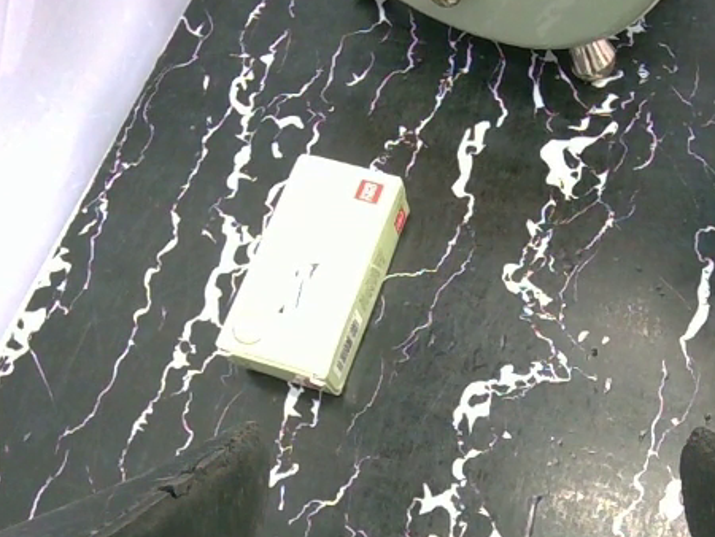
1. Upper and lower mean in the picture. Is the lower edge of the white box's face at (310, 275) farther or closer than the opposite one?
Closer
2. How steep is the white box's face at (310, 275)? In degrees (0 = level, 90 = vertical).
3 degrees
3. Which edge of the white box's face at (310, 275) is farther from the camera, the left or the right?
The left edge
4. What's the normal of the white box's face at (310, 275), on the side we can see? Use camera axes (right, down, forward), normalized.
(-0.13, -0.43, -0.89)
